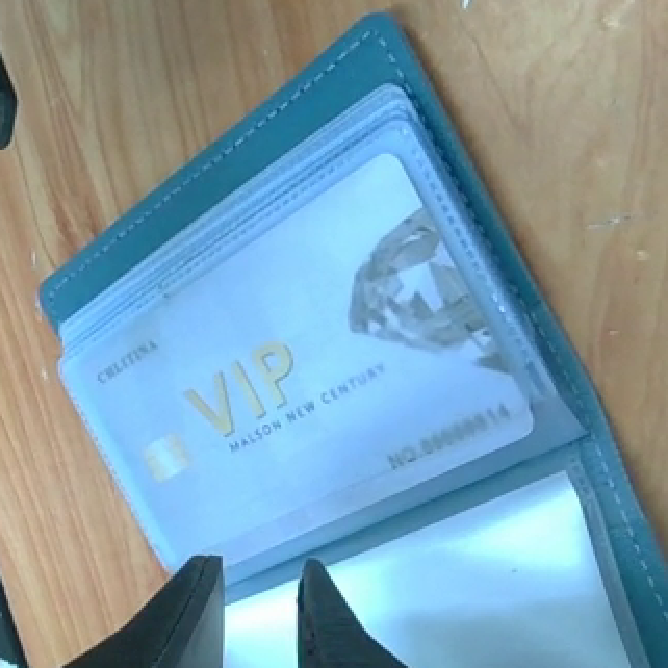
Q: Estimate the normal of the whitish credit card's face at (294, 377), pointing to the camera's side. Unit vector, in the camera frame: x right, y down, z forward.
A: [-0.42, 0.16, -0.89]
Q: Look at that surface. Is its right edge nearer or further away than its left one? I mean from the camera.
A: Nearer.
